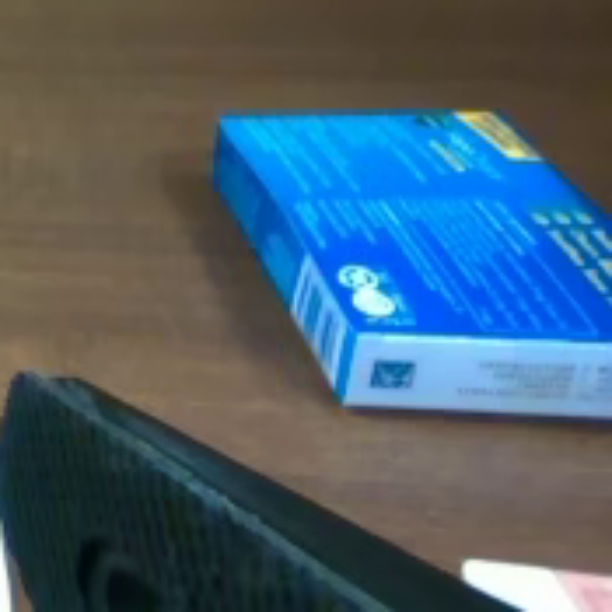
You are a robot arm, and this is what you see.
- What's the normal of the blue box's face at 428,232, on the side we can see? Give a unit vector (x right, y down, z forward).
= x=0.16, y=-0.78, z=-0.61
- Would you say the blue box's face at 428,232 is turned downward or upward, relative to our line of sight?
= up
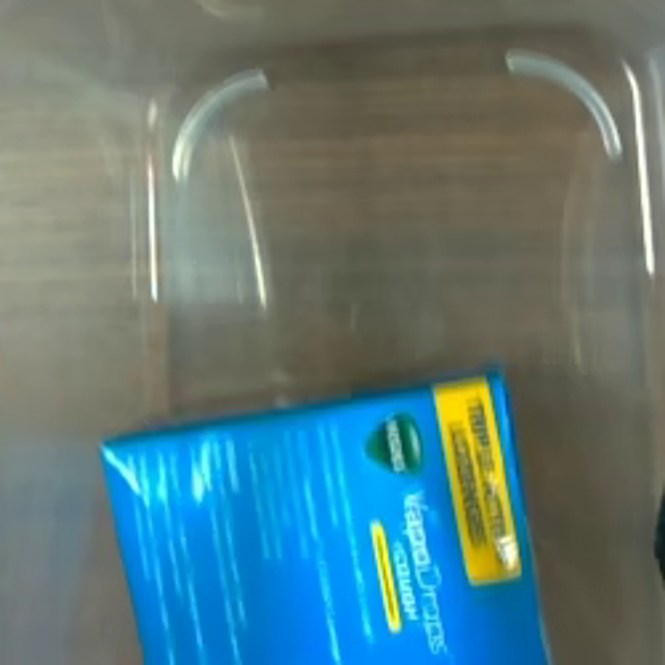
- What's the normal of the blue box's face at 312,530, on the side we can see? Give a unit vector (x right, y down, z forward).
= x=-0.11, y=0.13, z=-0.99
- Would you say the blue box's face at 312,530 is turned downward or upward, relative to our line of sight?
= down
